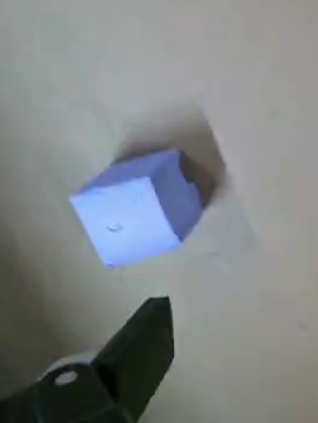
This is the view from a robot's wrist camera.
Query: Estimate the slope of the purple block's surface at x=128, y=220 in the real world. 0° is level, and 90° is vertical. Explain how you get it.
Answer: Normal (right, down, forward): (-0.30, 0.45, -0.84)
Up: (-0.32, 0.44, -0.84)
Result: 1 deg
